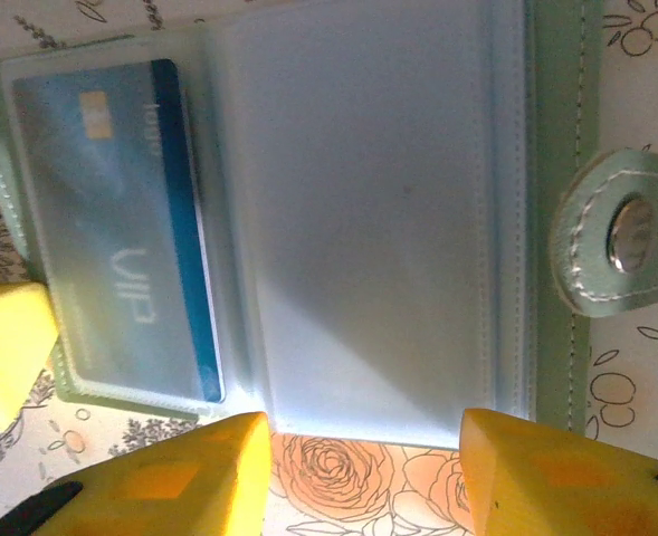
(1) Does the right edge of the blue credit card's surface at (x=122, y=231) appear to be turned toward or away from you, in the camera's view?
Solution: Toward me.
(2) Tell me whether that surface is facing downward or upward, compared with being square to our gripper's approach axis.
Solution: Upward.
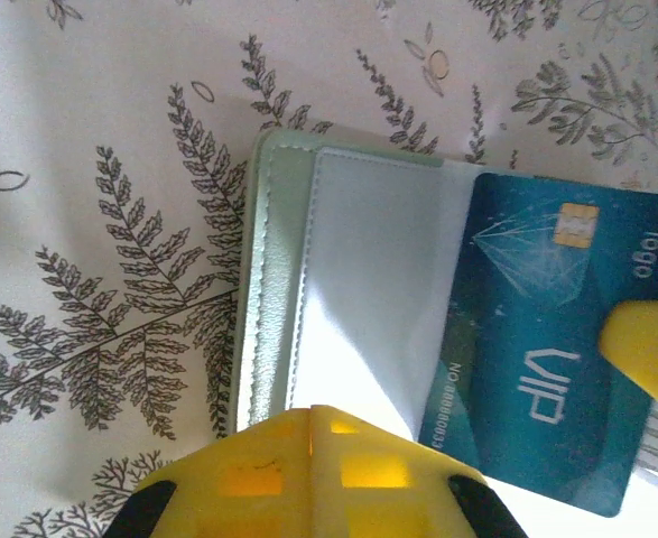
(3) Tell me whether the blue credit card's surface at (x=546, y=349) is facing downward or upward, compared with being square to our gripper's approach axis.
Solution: Upward.
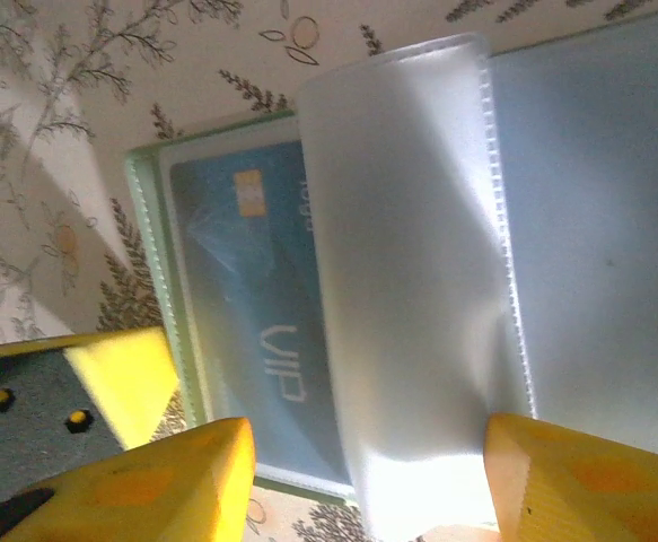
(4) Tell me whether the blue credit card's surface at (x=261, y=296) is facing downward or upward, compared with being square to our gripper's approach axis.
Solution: Upward.
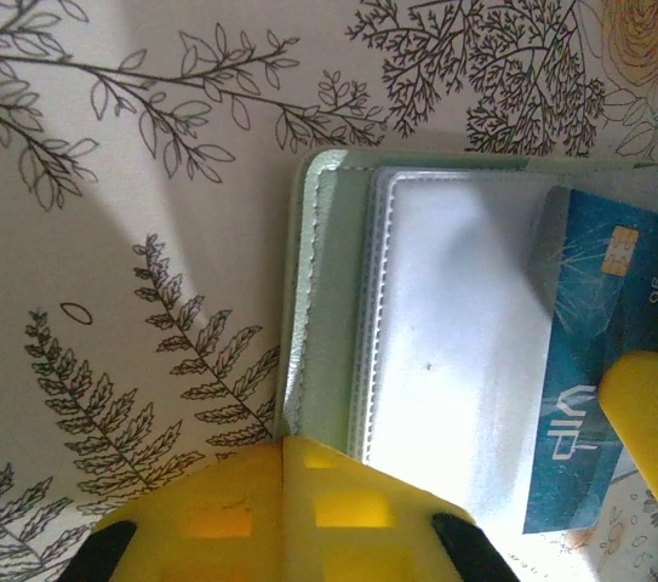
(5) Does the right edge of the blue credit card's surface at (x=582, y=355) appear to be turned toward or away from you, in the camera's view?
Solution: Away from me.
